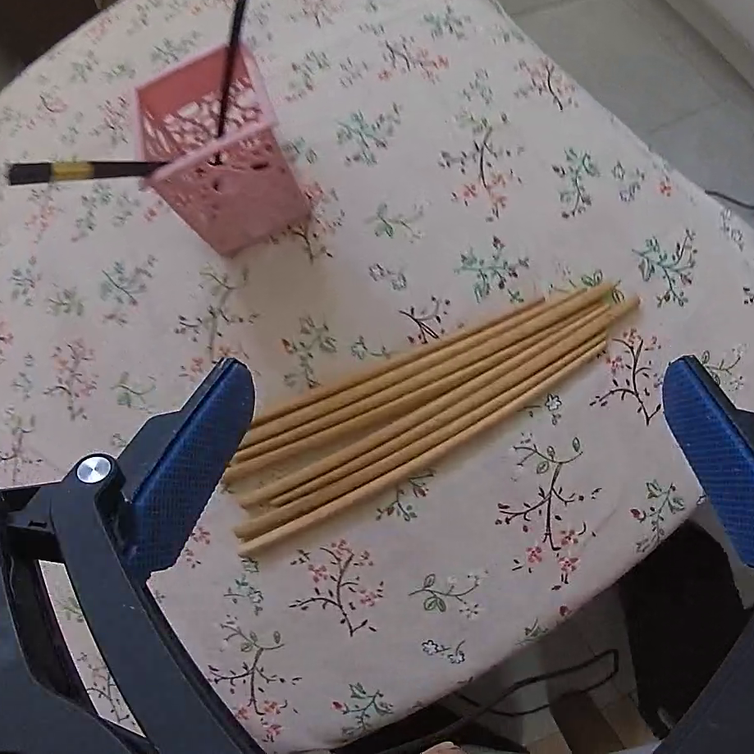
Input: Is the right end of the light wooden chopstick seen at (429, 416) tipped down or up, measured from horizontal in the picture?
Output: Up
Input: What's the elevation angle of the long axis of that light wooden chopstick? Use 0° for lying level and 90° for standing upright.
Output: 0 degrees
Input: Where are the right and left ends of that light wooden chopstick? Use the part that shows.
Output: (608, 306) and (242, 509)
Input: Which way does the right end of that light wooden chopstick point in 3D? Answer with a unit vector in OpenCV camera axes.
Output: [0.88, -0.48, -0.03]
